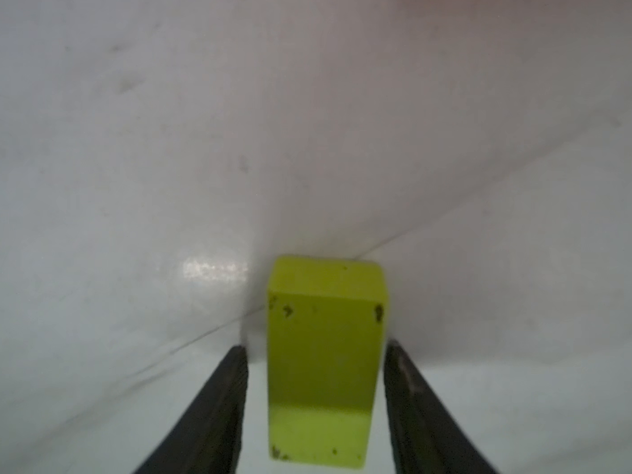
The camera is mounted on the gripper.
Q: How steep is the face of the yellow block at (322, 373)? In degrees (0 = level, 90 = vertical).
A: 2 degrees.
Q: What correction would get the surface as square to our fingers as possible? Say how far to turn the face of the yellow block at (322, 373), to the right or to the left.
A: Turn it 4 degrees right.
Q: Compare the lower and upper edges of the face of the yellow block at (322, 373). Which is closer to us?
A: Upper.
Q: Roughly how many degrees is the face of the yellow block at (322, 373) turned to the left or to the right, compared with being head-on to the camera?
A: 3 degrees left.
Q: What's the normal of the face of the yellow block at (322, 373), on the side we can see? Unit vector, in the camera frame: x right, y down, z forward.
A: (-0.05, 0.45, -0.89)
